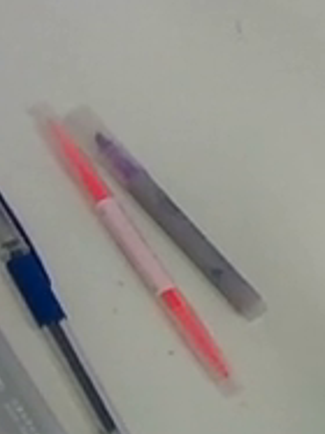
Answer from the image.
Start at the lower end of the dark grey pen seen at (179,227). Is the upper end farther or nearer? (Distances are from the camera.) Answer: Farther.
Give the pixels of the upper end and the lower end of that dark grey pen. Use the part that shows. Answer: (91,130) and (259,315)
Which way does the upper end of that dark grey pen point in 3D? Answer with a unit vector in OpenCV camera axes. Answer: x=-0.61, y=-0.73, z=0.30
